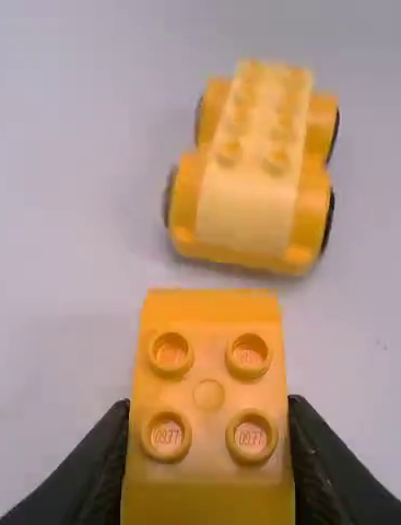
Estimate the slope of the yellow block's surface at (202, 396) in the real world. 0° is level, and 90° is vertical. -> 6 degrees
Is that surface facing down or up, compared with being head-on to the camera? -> up
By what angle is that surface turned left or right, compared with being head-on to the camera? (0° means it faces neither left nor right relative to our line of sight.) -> 2 degrees left
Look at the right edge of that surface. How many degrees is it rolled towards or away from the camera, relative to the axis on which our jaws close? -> 1 degree towards
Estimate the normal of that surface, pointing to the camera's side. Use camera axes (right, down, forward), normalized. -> x=-0.04, y=-0.44, z=-0.89
